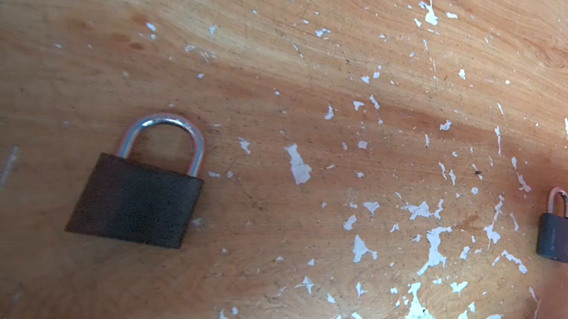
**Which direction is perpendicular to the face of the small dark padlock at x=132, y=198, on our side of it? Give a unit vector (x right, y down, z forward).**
x=0.12, y=-0.25, z=-0.96

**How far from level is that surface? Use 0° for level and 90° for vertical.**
4°

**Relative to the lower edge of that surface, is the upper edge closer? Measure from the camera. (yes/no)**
No

